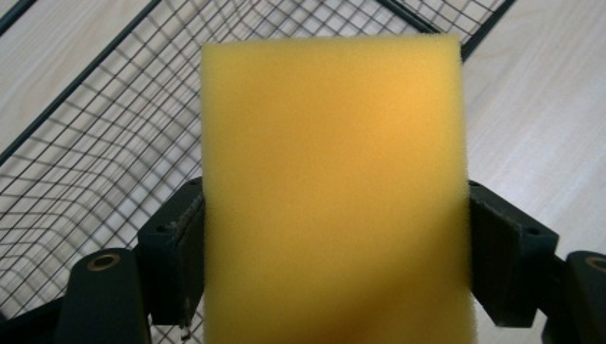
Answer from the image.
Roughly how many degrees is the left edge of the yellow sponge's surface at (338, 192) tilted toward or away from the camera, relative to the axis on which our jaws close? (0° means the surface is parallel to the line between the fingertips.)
Away from the camera by 1 deg
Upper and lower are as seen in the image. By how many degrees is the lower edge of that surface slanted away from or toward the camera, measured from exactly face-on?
Away from the camera by 4 deg
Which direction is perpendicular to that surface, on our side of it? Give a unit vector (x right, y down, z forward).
x=-0.02, y=-0.01, z=-1.00
